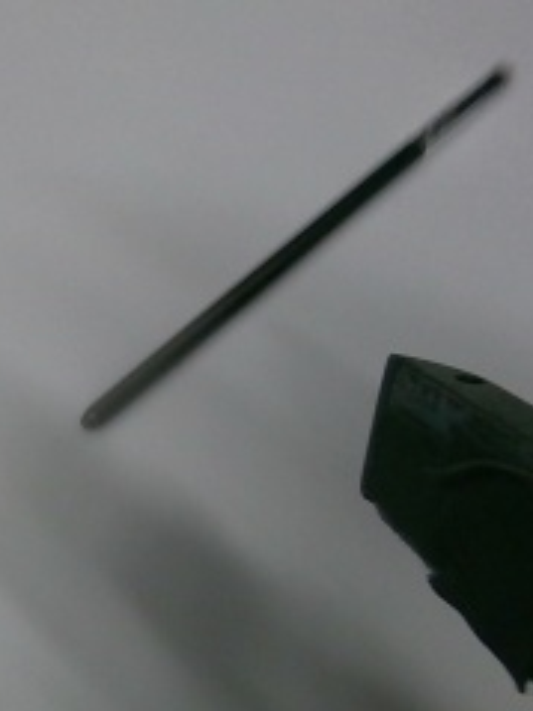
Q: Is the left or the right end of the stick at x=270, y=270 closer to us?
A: Left.
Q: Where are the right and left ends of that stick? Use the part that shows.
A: x=511, y=67 and x=84, y=427
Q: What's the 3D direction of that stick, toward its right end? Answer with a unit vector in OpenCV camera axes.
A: x=0.69, y=-0.63, z=0.35
